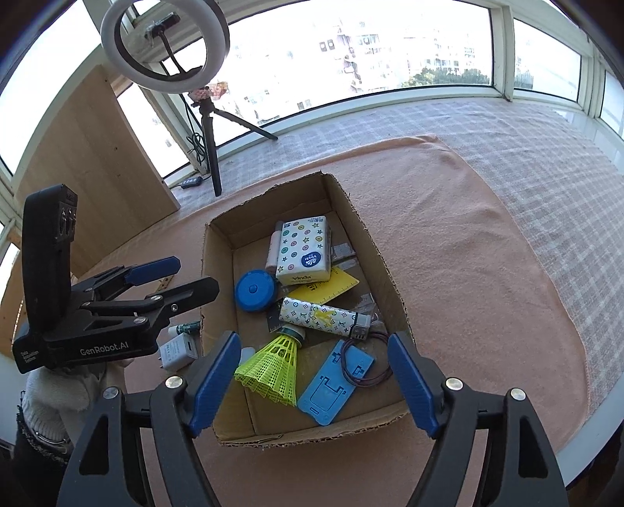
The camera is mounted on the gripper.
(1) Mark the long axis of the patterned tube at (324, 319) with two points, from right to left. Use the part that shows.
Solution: (369, 329) and (279, 308)
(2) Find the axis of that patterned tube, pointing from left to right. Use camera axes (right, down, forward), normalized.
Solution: (0.97, 0.21, -0.15)
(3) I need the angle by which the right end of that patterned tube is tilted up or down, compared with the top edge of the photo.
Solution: 13 degrees down
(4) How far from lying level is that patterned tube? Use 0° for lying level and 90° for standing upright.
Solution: 15 degrees
